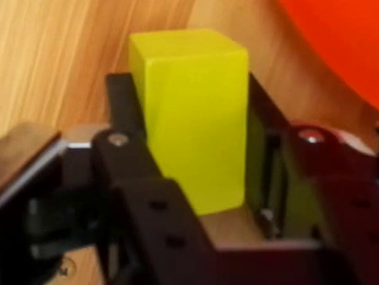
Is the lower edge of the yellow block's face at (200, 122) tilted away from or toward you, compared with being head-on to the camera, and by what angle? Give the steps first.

Normal (right, down, forward): (0.26, 0.29, -0.92)
Result: Away by 16 deg.

